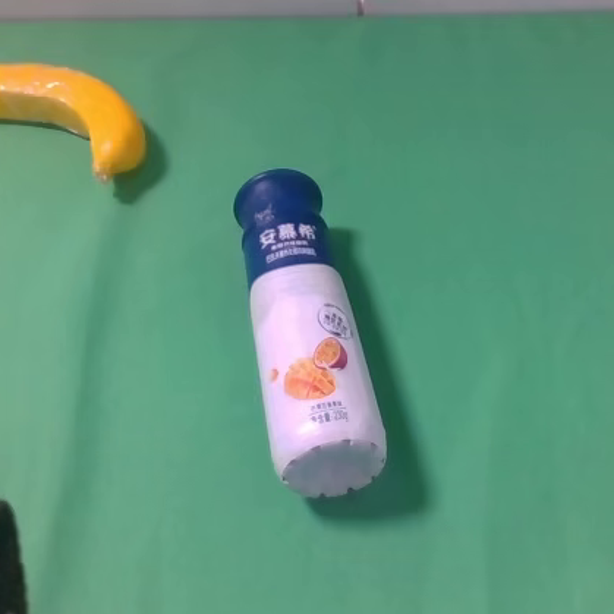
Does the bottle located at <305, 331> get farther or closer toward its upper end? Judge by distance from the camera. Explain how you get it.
Ends: upper <274, 169>; lower <337, 495>
Axis, lower to upper (right, down, forward): x=-0.15, y=-0.75, z=0.64
Result: Farther

